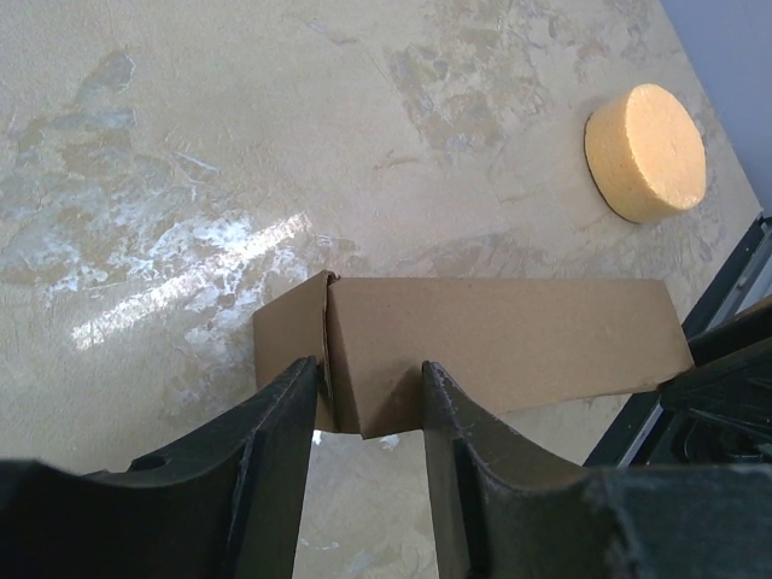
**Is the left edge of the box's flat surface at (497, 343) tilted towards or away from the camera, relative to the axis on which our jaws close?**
Towards the camera.

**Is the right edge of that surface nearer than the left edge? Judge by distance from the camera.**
No.

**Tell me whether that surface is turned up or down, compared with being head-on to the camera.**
Up.

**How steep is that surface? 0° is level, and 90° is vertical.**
10 degrees.

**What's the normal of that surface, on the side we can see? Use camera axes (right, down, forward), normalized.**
(0.44, -0.36, -0.83)

